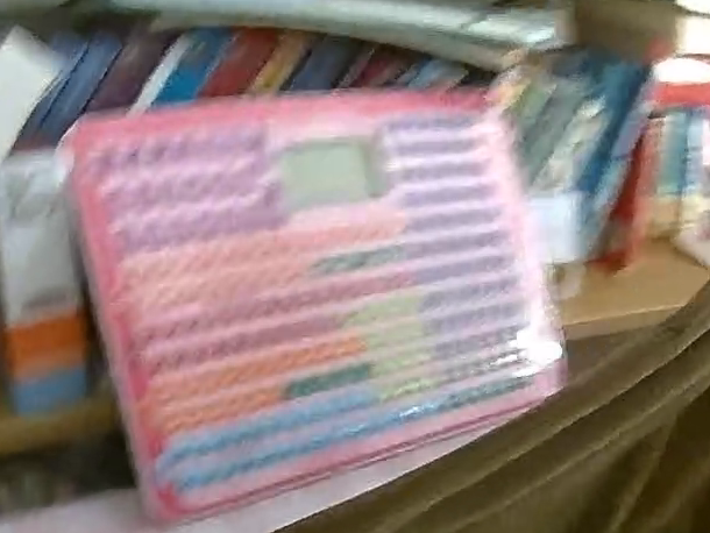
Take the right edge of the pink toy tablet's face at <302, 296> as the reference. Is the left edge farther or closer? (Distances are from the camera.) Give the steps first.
Normal (right, down, forward): x=0.57, y=-0.15, z=-0.81
Result: Closer
